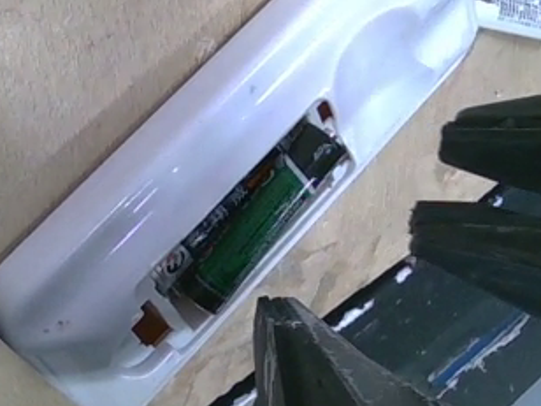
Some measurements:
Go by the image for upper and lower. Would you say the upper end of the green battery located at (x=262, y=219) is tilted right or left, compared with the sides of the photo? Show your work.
Ends: upper (x=327, y=132); lower (x=197, y=304)
Result: right

